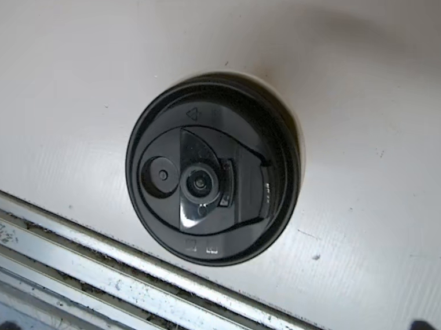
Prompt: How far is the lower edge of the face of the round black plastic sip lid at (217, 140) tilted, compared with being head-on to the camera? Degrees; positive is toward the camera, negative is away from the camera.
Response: -7

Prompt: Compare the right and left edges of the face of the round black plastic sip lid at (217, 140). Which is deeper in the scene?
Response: Left

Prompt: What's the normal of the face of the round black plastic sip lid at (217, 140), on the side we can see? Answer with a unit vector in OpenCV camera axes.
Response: (-0.28, 0.18, -0.94)

